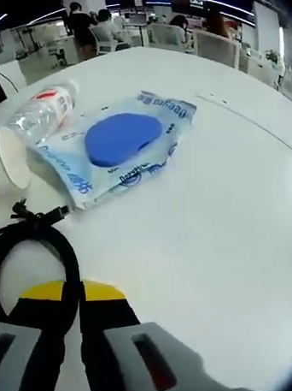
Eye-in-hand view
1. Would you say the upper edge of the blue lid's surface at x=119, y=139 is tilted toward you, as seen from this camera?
No.
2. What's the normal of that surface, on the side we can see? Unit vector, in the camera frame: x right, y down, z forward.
(0.12, -0.55, -0.83)
